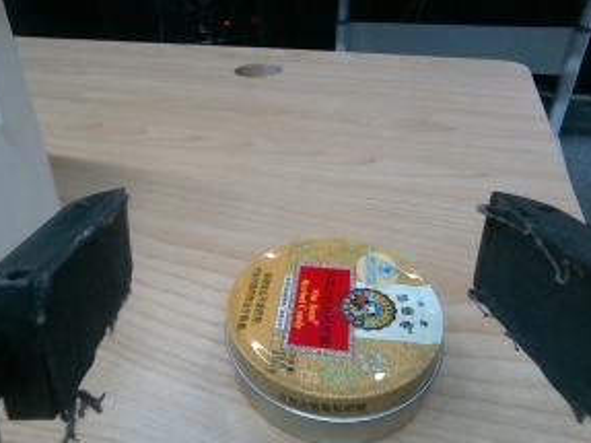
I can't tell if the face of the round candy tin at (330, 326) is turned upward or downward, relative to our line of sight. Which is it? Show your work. Normal (right, down, forward): x=-0.02, y=-0.80, z=-0.59
Result: up
